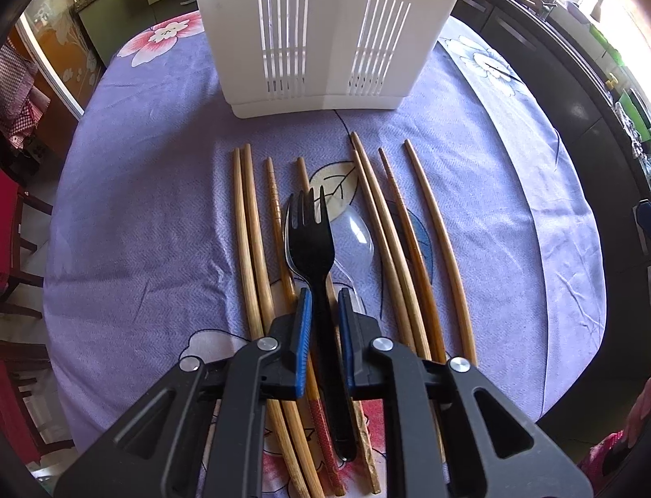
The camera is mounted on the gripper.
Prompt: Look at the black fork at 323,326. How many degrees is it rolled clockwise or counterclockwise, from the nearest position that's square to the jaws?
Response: 10° counterclockwise

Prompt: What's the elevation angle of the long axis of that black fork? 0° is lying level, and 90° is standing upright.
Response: 2°

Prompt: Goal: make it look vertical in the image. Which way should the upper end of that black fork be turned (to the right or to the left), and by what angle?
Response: Turn it 9° to the right

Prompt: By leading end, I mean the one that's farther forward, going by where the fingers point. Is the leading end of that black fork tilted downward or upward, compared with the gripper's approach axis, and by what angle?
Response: 61° upward

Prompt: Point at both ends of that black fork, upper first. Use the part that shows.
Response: 304,188 and 346,461

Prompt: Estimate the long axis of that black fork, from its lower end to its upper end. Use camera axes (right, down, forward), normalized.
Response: [-0.15, -0.97, 0.17]

